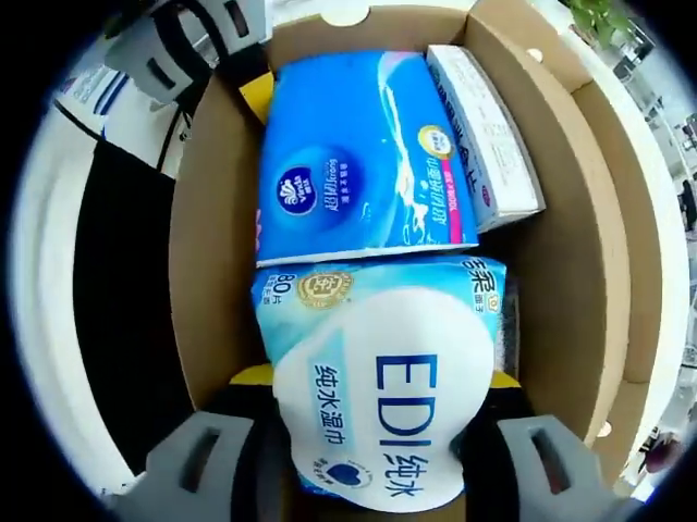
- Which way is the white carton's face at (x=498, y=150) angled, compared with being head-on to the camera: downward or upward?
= Up.
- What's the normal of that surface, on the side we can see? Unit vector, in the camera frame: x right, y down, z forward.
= x=-0.17, y=-0.09, z=-0.98
